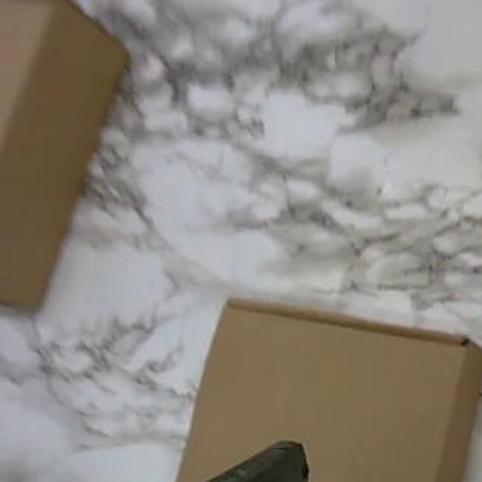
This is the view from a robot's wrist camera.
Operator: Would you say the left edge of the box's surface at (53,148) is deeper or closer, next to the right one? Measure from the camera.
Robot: Closer
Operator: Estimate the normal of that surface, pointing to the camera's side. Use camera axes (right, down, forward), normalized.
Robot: x=0.76, y=0.17, z=-0.63
